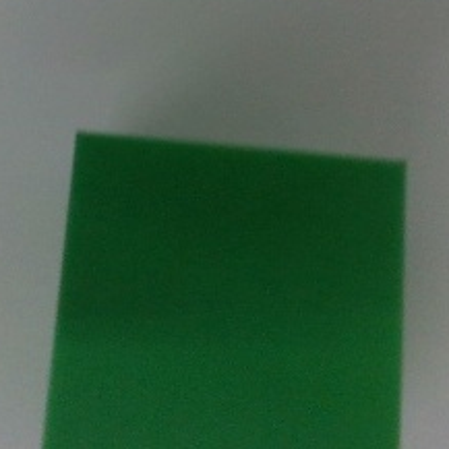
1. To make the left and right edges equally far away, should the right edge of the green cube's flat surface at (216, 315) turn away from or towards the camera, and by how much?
turn it 5° towards the camera
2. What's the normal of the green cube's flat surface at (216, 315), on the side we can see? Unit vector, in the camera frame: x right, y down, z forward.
[0.10, -0.09, -0.99]
